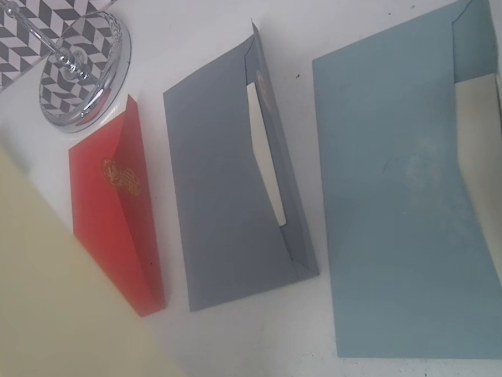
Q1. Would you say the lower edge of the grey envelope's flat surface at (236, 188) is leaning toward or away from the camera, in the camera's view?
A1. Toward the camera

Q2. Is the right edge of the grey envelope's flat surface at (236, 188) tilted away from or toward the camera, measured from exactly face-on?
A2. Toward the camera

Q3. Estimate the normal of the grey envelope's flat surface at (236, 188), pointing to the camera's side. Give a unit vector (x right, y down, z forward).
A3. [-0.41, -0.35, -0.85]

